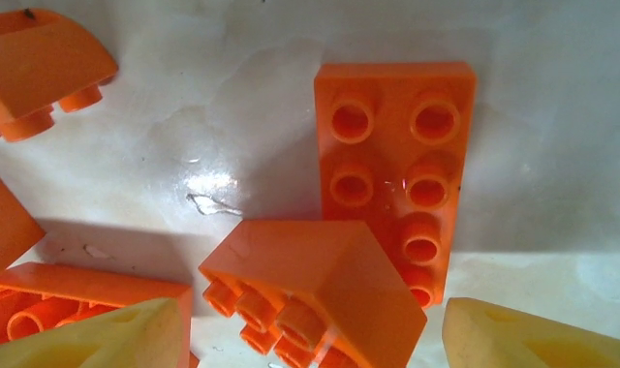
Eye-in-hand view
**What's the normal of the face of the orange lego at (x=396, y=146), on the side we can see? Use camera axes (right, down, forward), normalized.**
x=-0.17, y=0.47, z=-0.86

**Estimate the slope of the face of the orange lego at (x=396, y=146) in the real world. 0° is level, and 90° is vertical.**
4 deg

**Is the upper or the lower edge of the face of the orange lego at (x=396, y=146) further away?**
lower

